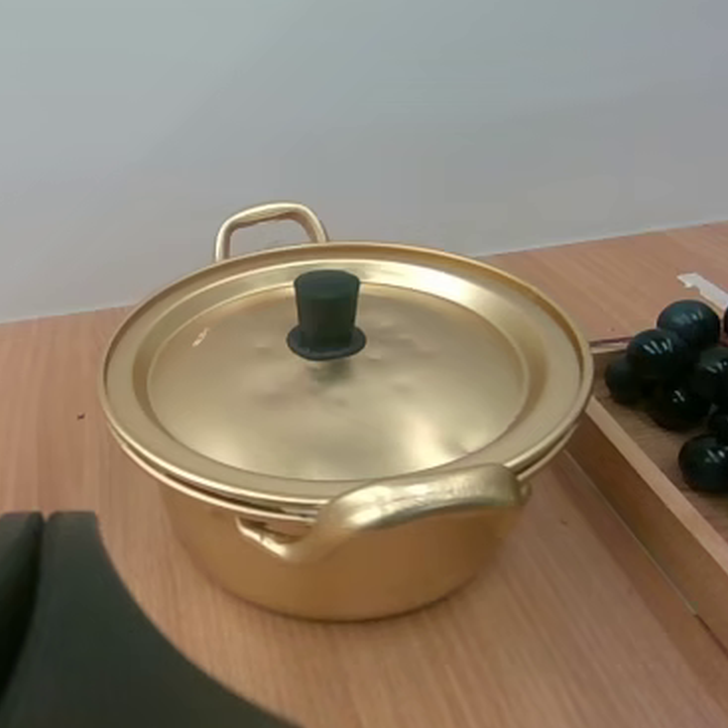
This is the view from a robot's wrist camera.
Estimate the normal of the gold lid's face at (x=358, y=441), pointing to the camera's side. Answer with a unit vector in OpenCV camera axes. x=0.01, y=-0.83, z=-0.56
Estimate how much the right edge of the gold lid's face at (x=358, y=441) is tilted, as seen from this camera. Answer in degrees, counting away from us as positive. 2
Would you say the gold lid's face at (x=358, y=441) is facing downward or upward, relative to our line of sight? Up
